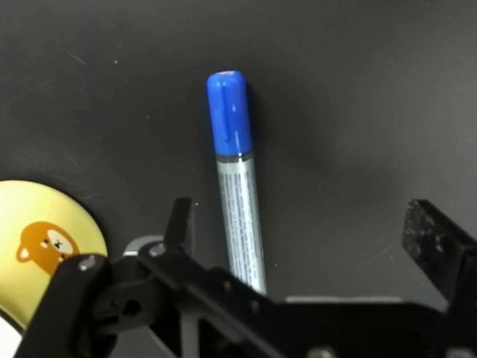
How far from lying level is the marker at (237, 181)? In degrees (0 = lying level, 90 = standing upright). 2 degrees.
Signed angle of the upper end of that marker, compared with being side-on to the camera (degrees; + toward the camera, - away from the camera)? 26
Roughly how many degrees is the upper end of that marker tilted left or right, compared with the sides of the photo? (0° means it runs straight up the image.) Left by 6 degrees.
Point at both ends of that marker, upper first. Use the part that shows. (227, 71) and (248, 295)
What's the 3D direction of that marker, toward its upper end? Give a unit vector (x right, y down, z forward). [-0.09, -0.91, -0.40]
